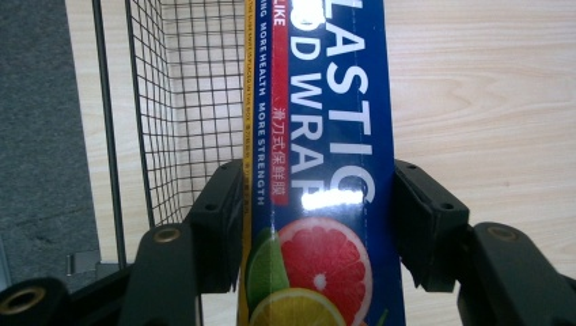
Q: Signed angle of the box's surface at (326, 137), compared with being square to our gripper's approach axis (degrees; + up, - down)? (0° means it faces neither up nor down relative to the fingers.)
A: 29
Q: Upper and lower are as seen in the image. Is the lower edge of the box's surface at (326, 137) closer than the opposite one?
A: Yes.
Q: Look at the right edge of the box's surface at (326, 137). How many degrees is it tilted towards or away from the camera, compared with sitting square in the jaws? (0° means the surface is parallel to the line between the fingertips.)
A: 9° away from the camera.
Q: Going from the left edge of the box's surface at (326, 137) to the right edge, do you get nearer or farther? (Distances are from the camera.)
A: Farther.
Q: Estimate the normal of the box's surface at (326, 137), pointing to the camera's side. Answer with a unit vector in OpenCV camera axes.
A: x=0.16, y=-0.19, z=-0.97
